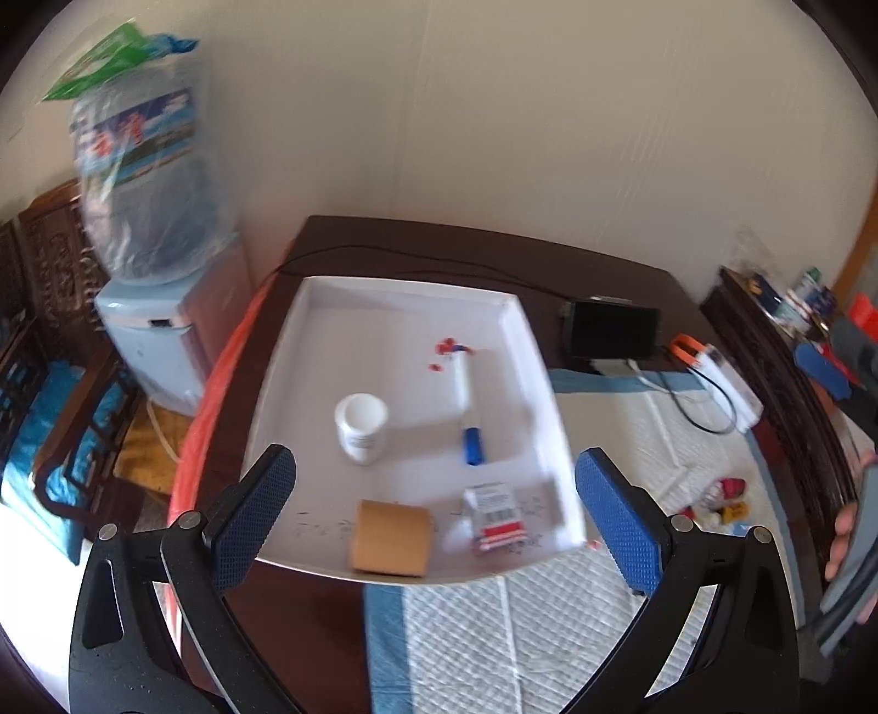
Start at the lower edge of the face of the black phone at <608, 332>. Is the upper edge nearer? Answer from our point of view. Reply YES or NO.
YES

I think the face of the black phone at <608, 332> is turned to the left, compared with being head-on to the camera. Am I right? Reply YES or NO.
NO

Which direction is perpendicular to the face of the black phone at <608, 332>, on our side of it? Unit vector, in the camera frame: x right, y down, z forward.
(0.19, 0.32, -0.93)

